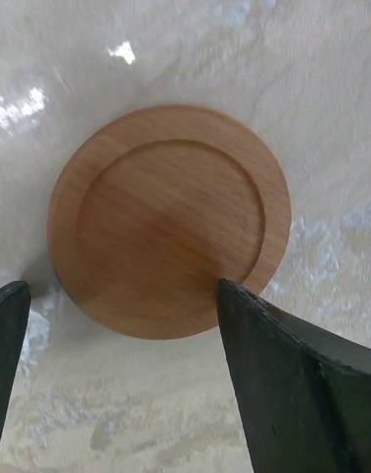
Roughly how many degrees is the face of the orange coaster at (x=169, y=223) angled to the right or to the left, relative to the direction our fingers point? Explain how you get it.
Normal (right, down, forward): x=0.21, y=0.35, z=-0.91
Fingers: x=-0.10, y=-0.76, z=0.64
Result: Right by 4°.
